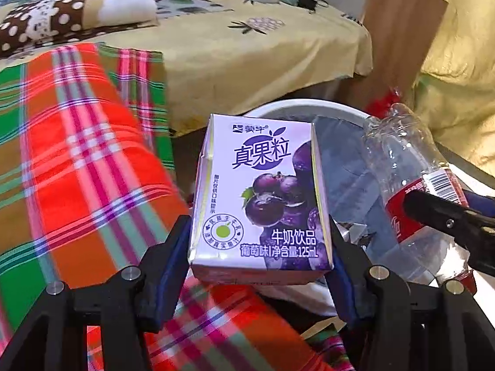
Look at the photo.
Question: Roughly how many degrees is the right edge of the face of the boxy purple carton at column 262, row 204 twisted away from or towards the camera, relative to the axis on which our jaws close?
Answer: 3 degrees away from the camera

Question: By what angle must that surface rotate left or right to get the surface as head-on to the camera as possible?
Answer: turn it 6 degrees left

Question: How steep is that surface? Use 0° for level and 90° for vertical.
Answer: 10 degrees

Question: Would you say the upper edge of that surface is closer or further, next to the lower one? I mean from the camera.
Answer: further

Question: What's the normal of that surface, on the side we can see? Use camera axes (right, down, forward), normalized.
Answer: (0.05, -0.52, -0.85)

